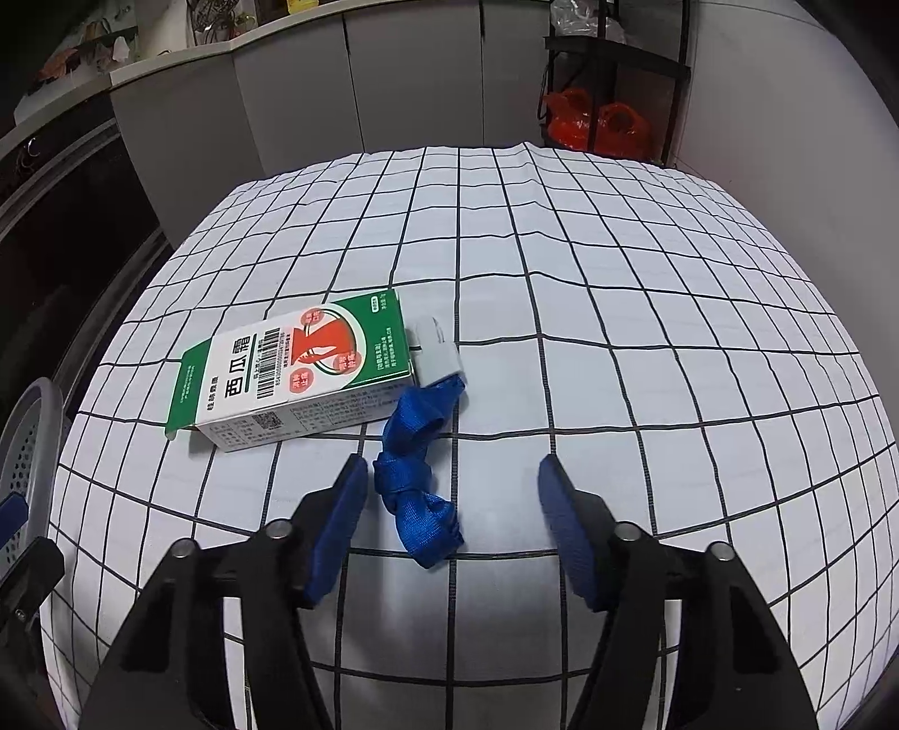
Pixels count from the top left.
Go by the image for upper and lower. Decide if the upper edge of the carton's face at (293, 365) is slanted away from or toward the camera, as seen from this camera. Away
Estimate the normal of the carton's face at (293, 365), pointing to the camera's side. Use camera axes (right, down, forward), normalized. [-0.06, -0.58, -0.81]
